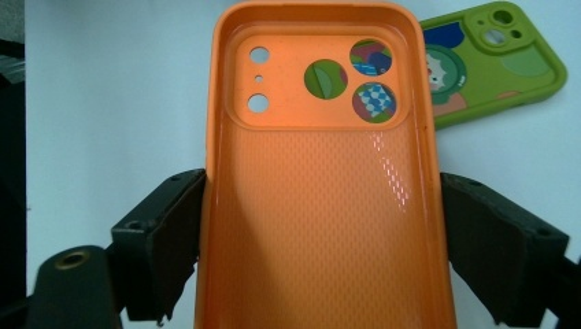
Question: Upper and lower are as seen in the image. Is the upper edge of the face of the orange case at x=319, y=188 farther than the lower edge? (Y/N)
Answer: Y

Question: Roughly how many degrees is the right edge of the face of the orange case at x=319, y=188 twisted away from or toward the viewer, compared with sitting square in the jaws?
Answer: toward the viewer by 1 deg

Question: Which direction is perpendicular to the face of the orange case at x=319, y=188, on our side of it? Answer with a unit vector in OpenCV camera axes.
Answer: x=-0.01, y=-0.23, z=-0.97

